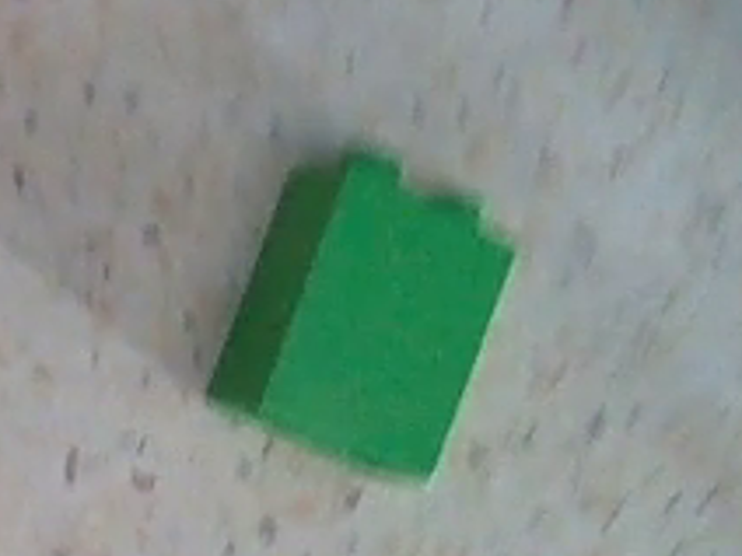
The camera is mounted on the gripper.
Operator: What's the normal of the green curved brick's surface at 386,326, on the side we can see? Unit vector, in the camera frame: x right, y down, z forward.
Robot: [0.54, -0.02, -0.84]
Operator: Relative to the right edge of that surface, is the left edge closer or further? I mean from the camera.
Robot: closer
